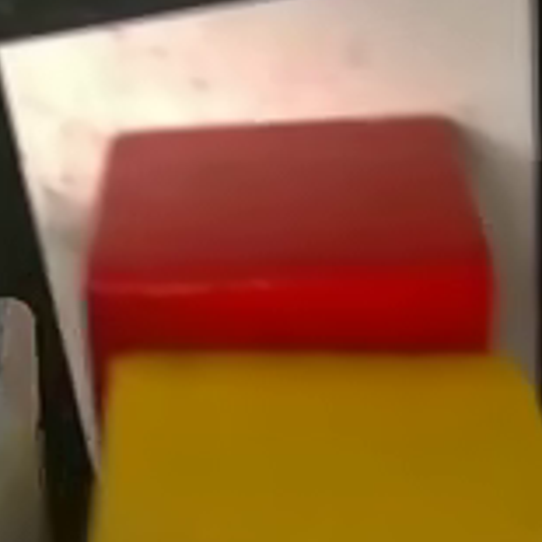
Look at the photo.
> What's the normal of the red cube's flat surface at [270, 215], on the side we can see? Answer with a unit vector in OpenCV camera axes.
x=-0.04, y=-0.88, z=-0.48
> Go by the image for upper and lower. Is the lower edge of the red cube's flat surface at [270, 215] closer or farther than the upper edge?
Closer
